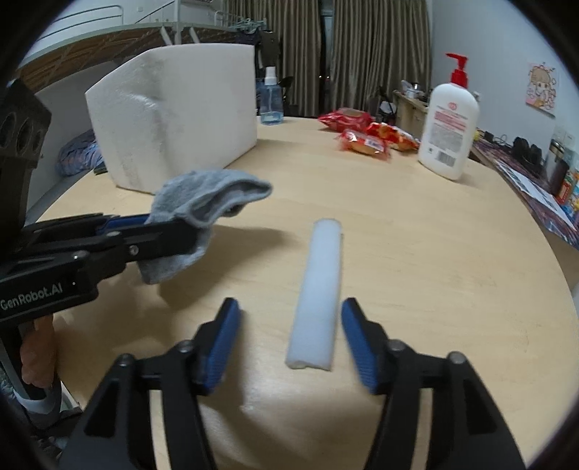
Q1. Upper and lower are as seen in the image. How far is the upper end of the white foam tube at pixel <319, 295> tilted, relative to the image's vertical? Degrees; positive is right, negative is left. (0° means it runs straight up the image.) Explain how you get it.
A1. Ends: upper <327, 219>; lower <307, 370>
Result: 8

